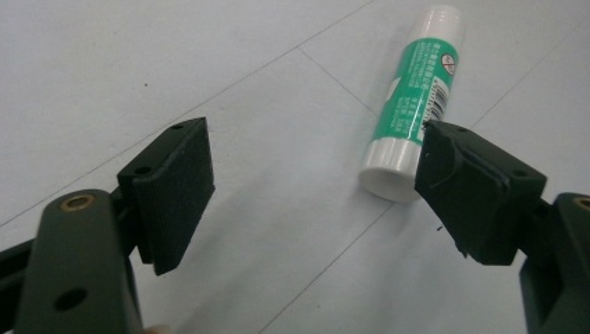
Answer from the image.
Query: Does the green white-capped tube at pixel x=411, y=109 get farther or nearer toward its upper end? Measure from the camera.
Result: farther
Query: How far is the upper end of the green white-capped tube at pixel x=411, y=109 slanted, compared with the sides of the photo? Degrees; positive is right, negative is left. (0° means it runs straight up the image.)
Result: 20
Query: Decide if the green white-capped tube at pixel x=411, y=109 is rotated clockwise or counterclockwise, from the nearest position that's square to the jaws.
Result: clockwise
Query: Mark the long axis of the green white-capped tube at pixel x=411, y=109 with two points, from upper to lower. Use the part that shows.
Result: x=448, y=6 and x=380, y=196
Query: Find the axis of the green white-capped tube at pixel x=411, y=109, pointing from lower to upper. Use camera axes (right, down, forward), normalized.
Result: x=0.42, y=-0.82, z=0.38
